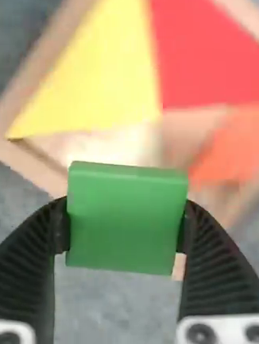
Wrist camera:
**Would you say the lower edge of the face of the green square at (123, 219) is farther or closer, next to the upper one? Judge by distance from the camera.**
Farther.

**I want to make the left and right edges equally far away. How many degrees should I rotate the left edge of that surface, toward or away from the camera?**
Turn it 3° toward the camera.

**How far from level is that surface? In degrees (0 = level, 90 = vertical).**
10°.

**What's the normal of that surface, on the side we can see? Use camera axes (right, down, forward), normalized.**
[-0.03, 0.40, -0.92]

